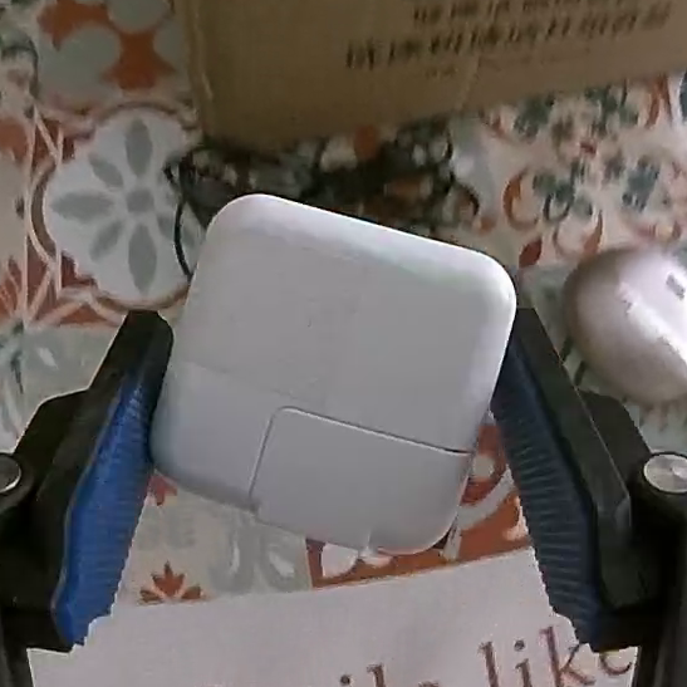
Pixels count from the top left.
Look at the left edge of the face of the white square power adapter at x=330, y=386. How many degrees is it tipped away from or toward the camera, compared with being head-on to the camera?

2° away.

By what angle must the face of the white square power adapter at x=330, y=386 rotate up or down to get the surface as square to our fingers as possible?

Turn it 31° down.

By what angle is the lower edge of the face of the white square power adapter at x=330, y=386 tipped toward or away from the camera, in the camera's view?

3° away.

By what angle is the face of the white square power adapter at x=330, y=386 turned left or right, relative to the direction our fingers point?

3° left.

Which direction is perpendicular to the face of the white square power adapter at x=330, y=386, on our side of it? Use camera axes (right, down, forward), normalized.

[-0.02, -0.01, -1.00]

